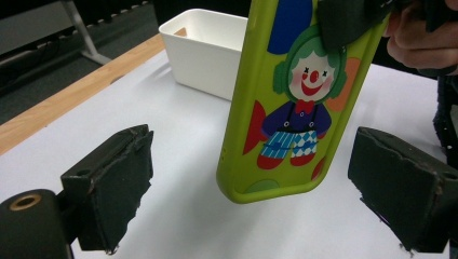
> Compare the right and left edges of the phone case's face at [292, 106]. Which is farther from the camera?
The right edge
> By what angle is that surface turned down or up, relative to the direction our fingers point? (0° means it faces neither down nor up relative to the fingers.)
9° down
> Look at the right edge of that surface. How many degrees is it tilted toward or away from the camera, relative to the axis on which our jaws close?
25° away from the camera
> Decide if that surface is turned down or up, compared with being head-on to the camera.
Down
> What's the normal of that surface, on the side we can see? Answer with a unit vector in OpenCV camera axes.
x=0.43, y=0.40, z=-0.81
